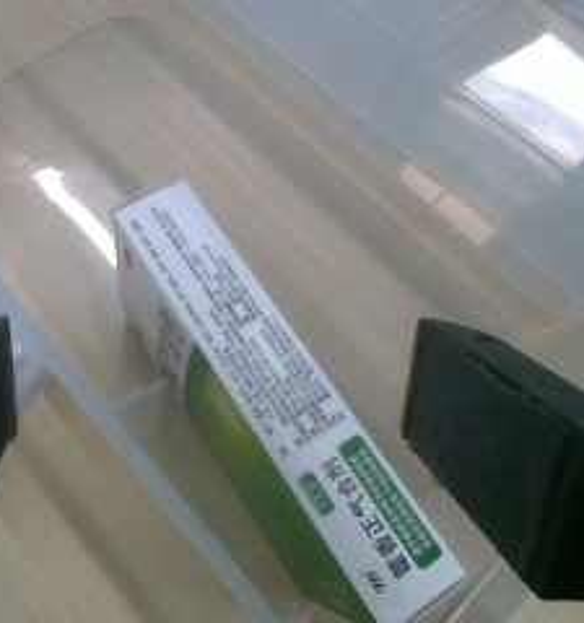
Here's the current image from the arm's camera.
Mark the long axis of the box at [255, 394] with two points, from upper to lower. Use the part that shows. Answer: [127, 203] and [406, 621]
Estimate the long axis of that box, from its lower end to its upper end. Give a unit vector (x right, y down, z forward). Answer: x=-0.57, y=-0.80, z=0.20
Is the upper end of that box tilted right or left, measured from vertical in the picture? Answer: Left.
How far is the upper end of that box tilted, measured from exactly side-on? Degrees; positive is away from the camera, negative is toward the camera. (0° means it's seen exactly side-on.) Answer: 8
